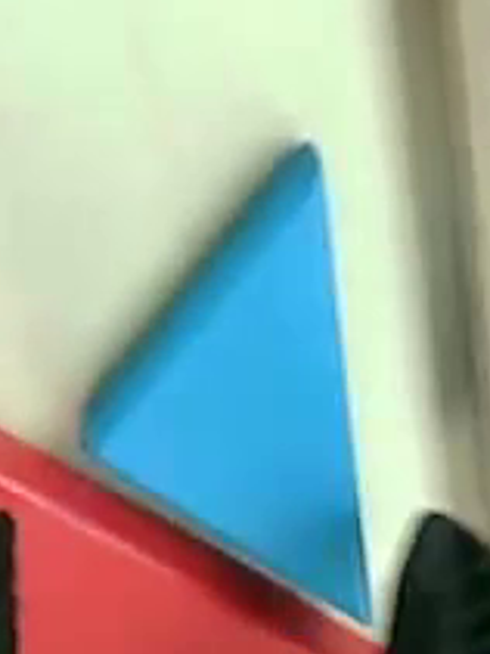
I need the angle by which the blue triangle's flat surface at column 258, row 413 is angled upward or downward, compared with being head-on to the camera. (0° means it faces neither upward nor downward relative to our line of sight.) 27 deg downward
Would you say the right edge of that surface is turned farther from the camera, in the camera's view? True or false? True
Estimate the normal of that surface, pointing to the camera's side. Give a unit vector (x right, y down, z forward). x=0.16, y=0.40, z=-0.90
